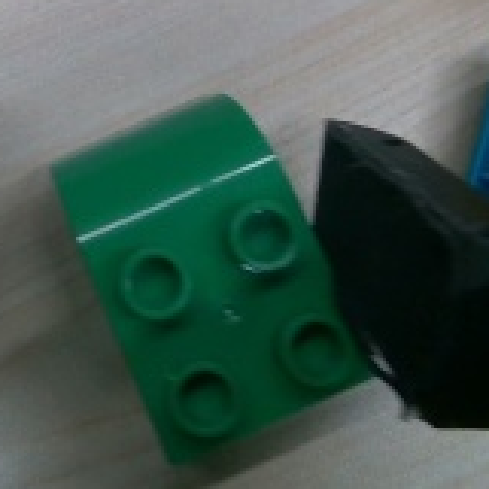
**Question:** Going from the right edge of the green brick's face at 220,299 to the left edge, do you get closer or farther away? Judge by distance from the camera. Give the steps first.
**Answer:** Normal (right, down, forward): (0.22, 0.04, -0.98)
Result: Closer.

